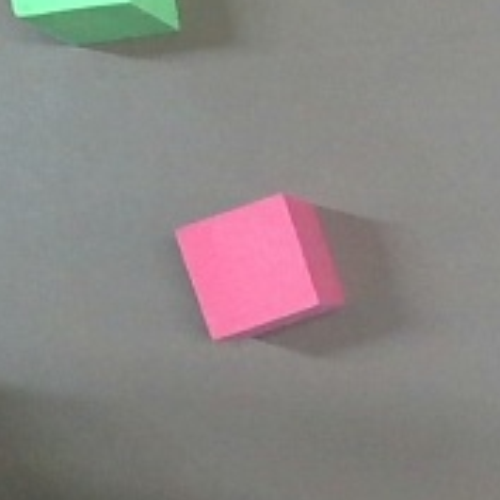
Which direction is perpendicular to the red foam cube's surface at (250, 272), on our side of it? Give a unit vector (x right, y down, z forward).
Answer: x=-0.35, y=-0.06, z=-0.94
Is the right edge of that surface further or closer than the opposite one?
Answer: Closer.
